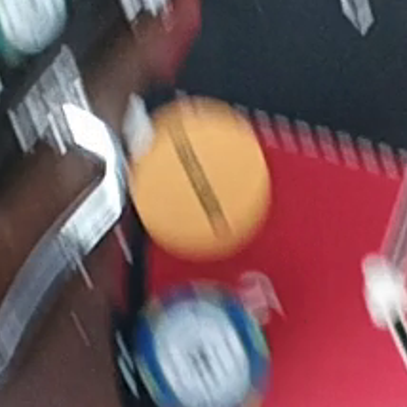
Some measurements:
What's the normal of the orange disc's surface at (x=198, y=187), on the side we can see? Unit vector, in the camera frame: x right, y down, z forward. [-0.09, -0.22, -0.97]
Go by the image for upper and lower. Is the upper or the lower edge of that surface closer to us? lower
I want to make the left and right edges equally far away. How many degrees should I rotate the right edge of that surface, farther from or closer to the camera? turn it 6 degrees farther from the camera
